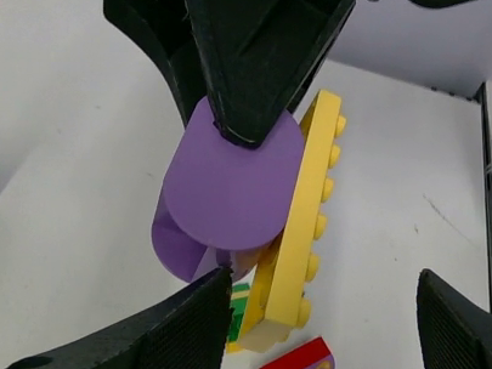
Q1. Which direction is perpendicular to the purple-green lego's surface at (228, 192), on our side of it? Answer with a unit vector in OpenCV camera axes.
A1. x=0.25, y=-0.48, z=-0.84

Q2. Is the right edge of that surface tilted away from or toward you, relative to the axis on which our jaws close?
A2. away

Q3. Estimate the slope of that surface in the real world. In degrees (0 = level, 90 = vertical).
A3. 13 degrees

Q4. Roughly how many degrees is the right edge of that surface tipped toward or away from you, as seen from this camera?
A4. away by 14 degrees

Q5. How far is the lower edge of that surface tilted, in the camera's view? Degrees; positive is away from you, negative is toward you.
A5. -29

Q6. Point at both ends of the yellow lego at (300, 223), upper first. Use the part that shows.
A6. (335, 94) and (265, 353)

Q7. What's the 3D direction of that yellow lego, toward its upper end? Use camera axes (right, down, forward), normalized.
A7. x=0.29, y=-0.80, z=0.52

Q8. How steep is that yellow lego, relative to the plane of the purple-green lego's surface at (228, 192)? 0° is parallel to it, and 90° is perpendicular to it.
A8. 1 degree

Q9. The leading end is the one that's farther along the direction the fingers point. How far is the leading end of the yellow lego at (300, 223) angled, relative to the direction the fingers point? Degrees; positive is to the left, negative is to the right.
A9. -10

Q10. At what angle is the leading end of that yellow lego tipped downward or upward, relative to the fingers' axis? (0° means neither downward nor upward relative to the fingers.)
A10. up by 8 degrees

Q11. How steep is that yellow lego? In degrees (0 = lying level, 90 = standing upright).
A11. 6 degrees

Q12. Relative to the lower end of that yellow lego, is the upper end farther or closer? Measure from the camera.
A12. farther

